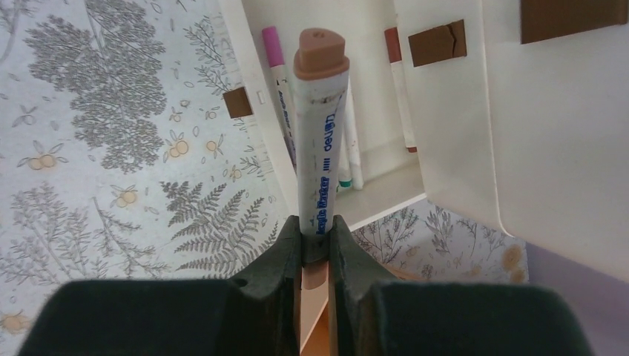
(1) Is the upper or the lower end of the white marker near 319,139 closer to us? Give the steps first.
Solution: Ends: lower 316,241; upper 323,28
Axis, upper to lower (right, down, forward): [-0.02, 0.69, 0.72]
Result: Upper
